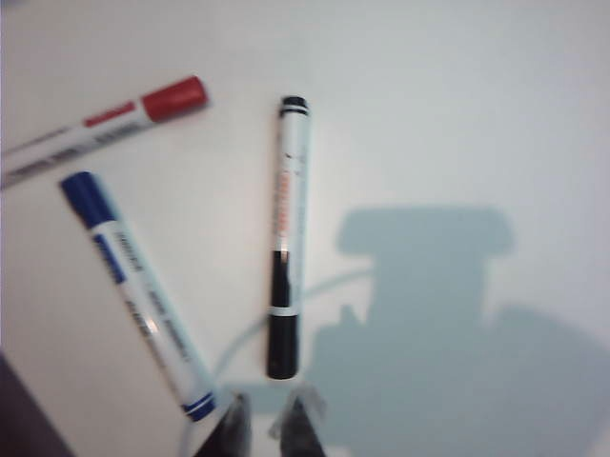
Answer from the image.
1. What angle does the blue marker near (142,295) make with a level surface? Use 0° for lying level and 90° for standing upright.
0°.
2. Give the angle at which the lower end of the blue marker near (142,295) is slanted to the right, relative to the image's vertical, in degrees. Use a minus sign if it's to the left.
28
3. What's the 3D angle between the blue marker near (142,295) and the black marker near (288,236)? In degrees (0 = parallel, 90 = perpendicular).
32°.
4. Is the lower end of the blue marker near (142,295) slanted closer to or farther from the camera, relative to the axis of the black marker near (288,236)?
Closer.
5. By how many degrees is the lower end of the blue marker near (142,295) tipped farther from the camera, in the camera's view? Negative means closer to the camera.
-8
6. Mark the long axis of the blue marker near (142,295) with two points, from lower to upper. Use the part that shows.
(206,415) and (75,173)
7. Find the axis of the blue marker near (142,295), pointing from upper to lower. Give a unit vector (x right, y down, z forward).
x=0.50, y=0.86, z=-0.09
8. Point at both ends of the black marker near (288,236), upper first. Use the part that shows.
(293,96) and (282,378)
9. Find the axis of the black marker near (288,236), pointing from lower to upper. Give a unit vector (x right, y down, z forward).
x=0.04, y=-1.00, z=0.08
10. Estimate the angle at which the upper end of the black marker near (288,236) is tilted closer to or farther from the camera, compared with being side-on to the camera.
Farther by 4°.
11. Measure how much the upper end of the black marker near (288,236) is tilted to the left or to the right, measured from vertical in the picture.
Right by 2°.
